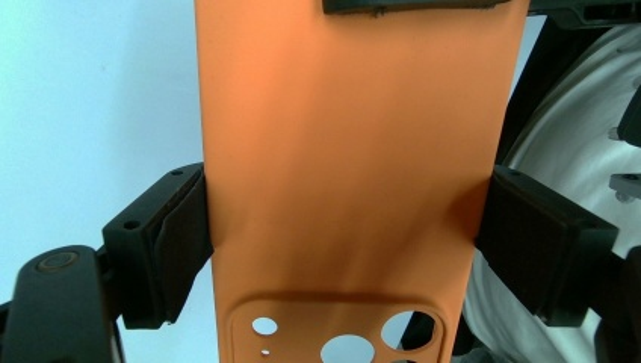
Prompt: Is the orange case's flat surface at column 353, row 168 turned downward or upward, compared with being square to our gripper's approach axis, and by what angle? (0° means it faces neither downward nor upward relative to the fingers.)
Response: 0 degrees

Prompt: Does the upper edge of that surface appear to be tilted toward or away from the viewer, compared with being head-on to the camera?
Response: toward the viewer

